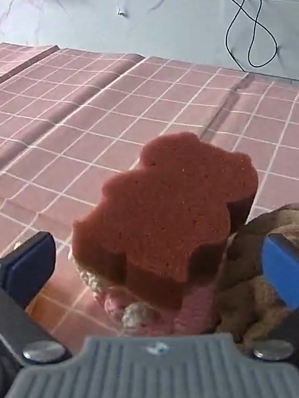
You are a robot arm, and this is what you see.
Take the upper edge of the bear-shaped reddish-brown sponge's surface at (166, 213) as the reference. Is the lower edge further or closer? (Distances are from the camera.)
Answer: closer
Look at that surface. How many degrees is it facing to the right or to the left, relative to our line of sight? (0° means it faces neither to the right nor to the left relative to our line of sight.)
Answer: 7° right
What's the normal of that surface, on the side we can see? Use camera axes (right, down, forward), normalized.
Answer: (0.06, -0.72, -0.69)
